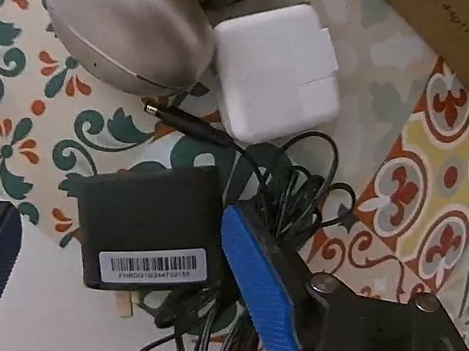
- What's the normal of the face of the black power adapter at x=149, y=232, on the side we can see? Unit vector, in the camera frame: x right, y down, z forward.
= x=0.03, y=0.10, z=-0.99
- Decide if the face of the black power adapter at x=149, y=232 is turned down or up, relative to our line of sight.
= Down.
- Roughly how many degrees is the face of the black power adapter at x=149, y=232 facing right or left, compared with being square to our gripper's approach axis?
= Left by 16°.
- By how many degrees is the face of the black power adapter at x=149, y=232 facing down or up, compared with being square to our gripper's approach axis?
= Up by 19°.
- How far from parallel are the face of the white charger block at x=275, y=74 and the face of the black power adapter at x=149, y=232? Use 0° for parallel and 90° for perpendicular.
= 10°.
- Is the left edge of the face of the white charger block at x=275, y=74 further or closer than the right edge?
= Closer.
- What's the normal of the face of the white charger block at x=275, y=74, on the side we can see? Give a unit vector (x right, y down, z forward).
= x=0.17, y=0.19, z=-0.97
